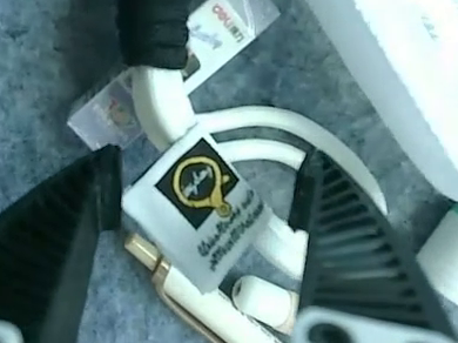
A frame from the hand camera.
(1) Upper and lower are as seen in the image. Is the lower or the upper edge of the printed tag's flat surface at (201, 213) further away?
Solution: lower
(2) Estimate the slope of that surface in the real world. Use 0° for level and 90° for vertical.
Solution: 21°
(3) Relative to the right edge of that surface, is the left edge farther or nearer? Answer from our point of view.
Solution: nearer
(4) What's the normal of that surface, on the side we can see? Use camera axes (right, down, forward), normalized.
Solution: x=0.41, y=0.09, z=-0.91
